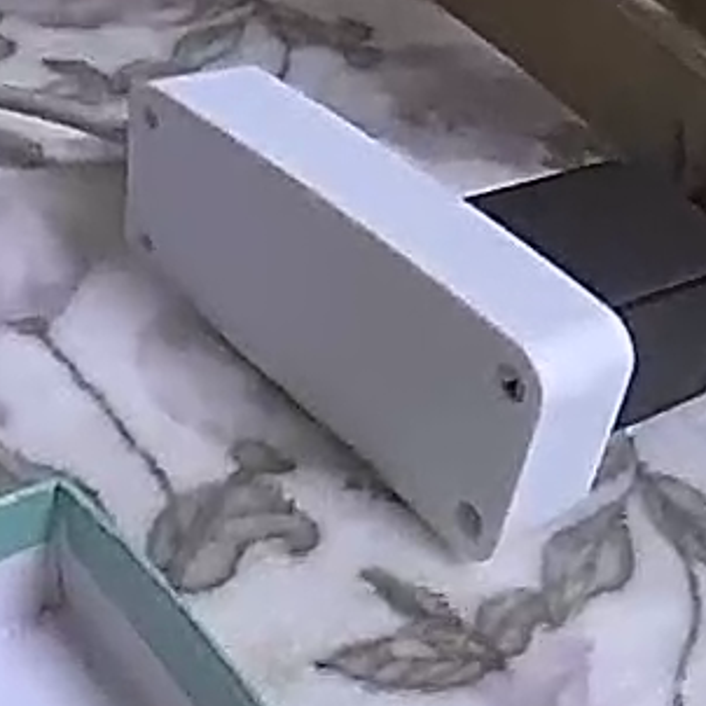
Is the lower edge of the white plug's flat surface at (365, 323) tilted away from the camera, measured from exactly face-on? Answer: Yep
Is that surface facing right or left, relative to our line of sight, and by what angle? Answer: Left by 47 degrees
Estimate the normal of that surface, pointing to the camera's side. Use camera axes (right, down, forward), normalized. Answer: [-0.72, 0.27, -0.64]
